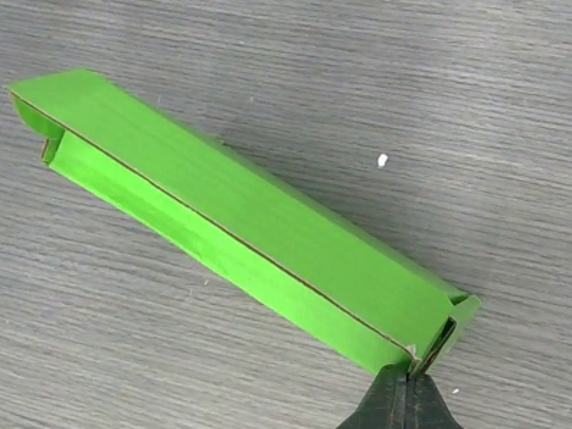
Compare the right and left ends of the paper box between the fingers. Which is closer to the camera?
Right
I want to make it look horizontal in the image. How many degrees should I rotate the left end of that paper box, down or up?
Turn it 31° down
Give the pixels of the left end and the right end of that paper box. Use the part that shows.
x=11, y=82 and x=452, y=350
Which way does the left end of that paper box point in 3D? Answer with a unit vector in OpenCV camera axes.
(-0.81, -0.48, 0.34)
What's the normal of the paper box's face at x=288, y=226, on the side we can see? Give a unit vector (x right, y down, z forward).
(0.08, -0.64, -0.76)
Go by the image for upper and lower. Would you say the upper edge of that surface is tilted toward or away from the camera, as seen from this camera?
Away
